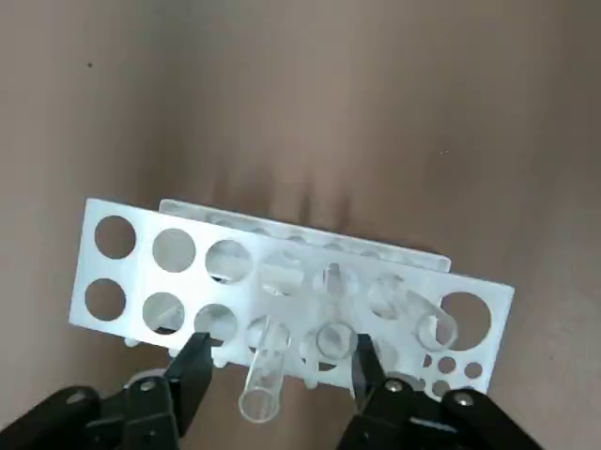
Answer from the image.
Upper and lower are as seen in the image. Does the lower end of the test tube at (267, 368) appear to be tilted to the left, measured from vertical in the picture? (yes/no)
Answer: Yes.
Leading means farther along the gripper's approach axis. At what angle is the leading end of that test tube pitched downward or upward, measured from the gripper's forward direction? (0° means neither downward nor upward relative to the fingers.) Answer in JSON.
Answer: {"direction": "up", "degrees": 9}
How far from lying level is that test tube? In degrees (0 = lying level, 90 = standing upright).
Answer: 79 degrees.
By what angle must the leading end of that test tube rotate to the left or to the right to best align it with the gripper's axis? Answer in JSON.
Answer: {"turn": "left", "degrees": 3}
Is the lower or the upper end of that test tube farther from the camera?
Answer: The upper end.
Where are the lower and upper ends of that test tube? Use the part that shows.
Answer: (254, 422) and (280, 319)
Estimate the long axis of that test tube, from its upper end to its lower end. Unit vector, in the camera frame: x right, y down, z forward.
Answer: x=-0.07, y=0.26, z=-0.96
